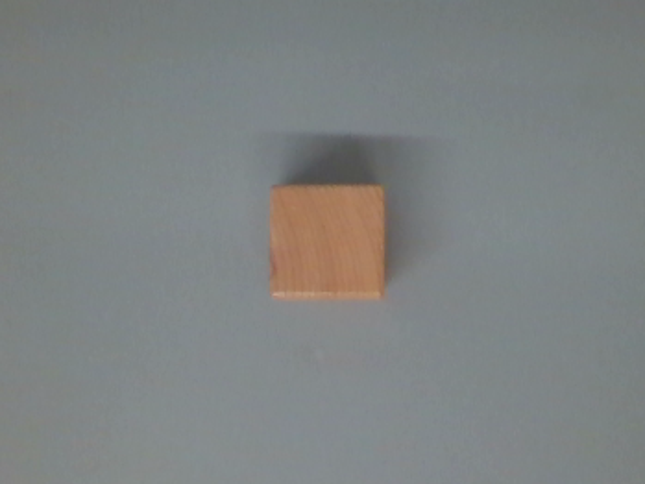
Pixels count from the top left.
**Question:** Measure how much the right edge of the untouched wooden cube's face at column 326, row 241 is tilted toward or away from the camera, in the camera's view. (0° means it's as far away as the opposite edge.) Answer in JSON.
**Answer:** {"direction": "toward", "degrees": 1}

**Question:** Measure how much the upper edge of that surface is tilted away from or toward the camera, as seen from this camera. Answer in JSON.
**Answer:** {"direction": "none", "degrees": 0}

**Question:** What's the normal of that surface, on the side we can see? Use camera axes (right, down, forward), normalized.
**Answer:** (-0.03, 0.01, -1.00)

